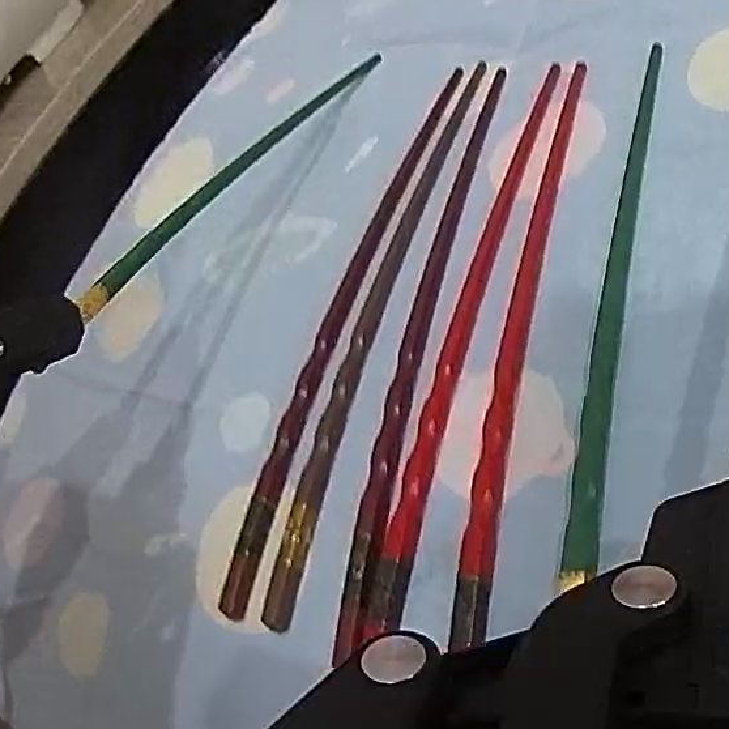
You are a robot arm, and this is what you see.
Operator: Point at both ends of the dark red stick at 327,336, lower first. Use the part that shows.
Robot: 229,618 and 461,67
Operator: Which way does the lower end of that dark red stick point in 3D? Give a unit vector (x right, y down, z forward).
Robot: x=-0.36, y=0.85, z=-0.37
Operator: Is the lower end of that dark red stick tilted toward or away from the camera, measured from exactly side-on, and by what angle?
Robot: 26° toward.
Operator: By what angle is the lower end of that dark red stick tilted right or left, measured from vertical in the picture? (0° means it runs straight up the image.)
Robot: 23° left.
